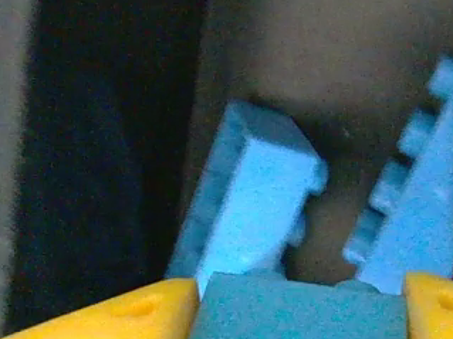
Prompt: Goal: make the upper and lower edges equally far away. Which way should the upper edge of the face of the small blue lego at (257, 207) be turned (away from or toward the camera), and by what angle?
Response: turn it away from the camera by 26°

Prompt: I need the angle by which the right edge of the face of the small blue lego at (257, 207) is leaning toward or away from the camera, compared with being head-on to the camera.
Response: away from the camera by 5°

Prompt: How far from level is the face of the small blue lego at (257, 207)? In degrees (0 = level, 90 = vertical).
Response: 25°

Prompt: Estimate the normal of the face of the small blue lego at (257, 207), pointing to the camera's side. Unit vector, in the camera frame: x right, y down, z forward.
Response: [0.02, 0.38, -0.93]

